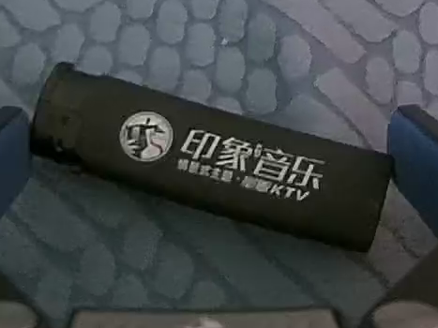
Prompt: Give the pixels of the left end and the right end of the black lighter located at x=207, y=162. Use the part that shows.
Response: x=37, y=102 and x=381, y=213

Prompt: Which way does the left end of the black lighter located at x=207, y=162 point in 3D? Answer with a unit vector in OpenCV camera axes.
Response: (-0.95, -0.31, 0.06)

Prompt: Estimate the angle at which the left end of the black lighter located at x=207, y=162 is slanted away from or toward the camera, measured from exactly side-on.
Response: 4 degrees away from the camera

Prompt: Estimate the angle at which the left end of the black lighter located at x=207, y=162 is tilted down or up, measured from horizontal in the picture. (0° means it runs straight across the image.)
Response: 18 degrees up

